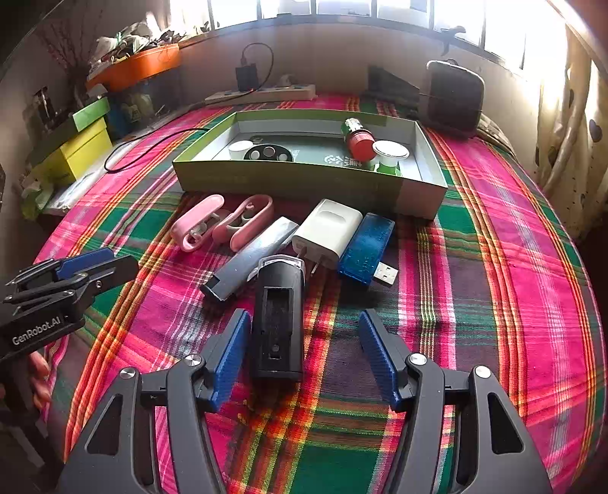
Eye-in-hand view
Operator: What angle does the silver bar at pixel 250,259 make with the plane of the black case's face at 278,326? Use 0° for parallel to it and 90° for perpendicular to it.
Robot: 2 degrees
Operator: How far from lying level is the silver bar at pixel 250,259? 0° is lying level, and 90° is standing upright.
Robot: 0 degrees
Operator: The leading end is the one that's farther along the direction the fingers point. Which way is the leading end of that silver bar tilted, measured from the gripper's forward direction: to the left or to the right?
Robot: right
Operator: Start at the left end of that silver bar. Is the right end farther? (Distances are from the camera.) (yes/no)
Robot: yes
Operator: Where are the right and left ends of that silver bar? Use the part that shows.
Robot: 294,220 and 207,299
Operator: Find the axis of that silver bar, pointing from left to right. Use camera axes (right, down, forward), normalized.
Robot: (0.61, -0.61, 0.50)
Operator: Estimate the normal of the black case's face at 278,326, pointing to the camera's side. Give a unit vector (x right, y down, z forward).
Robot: (0.02, -0.59, -0.81)
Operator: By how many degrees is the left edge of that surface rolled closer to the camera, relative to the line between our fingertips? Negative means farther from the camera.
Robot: 1
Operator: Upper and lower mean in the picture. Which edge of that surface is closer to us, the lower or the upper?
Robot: lower
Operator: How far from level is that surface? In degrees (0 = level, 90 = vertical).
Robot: 6 degrees
